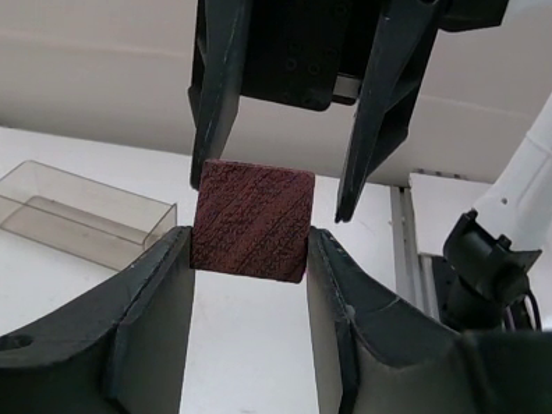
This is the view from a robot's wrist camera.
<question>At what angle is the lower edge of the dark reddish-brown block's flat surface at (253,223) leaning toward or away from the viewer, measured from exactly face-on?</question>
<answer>Toward the viewer by 6°.</answer>
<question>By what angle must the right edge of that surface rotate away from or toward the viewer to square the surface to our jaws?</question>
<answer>0°.</answer>
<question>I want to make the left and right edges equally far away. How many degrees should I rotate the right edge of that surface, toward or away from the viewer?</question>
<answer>Turn it away from the viewer by 2°.</answer>
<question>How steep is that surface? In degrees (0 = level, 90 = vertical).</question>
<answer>43°.</answer>
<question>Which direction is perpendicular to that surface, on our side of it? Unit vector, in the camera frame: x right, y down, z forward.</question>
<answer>[0.00, -0.14, -0.99]</answer>
